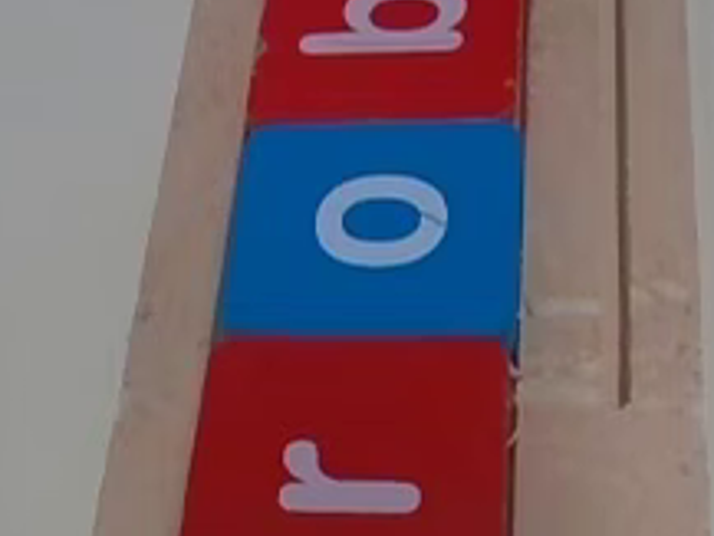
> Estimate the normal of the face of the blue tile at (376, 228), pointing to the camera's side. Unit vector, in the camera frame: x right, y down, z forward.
x=-0.07, y=-0.69, z=-0.72
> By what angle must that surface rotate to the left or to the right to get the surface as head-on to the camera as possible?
turn it right by 5 degrees
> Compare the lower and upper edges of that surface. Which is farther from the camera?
upper
